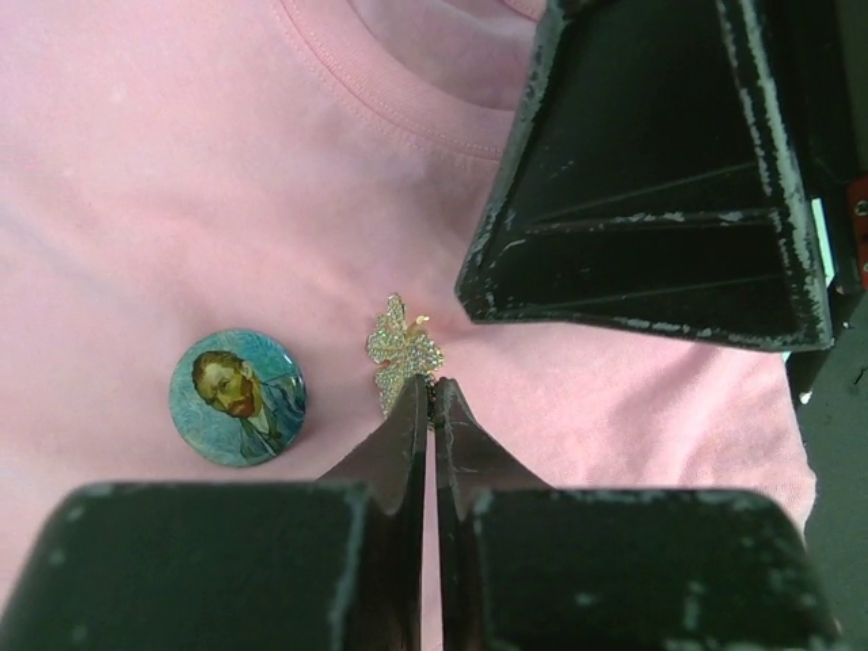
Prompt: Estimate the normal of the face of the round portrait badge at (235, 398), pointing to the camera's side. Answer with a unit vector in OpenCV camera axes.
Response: x=-0.01, y=-0.01, z=-1.00

